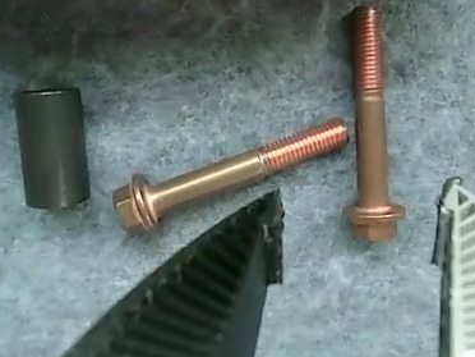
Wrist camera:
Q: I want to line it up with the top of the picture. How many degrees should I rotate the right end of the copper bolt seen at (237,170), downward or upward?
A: turn it 20° downward
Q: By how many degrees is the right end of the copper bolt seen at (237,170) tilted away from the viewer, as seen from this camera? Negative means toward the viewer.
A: 0
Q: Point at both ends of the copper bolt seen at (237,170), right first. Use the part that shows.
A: (348,129) and (117,214)
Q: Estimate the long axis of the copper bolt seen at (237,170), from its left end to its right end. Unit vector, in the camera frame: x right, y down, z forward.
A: [0.94, -0.34, 0.00]
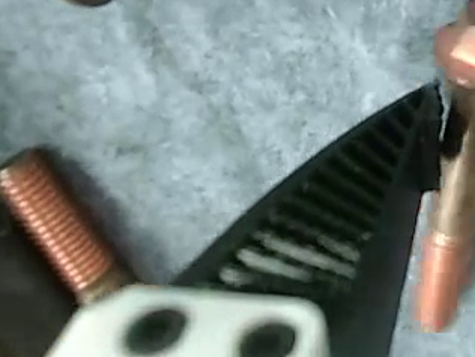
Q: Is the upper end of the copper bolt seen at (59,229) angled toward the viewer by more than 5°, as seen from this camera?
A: yes
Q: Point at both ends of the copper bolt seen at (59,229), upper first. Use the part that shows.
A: (9,160) and (109,297)
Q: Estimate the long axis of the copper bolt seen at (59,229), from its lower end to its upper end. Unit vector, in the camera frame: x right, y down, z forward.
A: [-0.50, -0.79, -0.36]
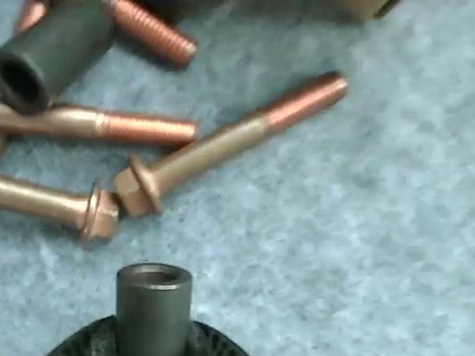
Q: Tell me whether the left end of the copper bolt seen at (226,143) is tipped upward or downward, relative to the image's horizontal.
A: downward
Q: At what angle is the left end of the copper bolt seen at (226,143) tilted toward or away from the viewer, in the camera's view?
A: 18° toward the viewer
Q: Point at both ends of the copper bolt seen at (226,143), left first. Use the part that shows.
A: (120,200) and (346,80)
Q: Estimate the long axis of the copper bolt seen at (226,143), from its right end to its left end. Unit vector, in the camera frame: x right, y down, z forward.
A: [-0.85, 0.45, -0.27]
